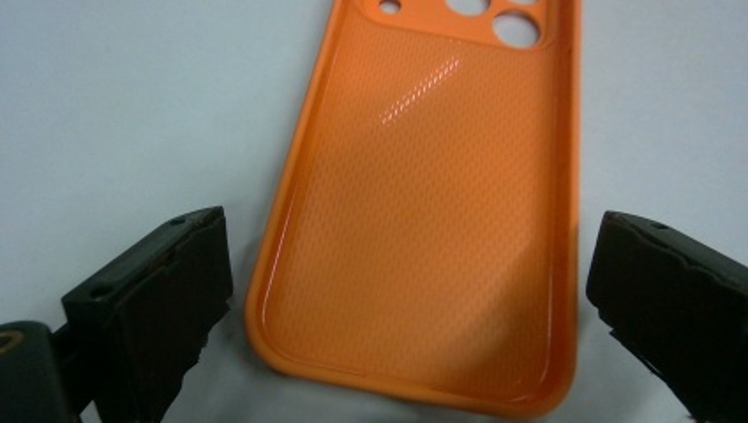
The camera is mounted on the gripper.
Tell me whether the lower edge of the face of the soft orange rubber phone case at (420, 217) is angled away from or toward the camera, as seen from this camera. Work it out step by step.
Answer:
Normal (right, down, forward): [0.05, -0.33, -0.94]
Result: toward the camera
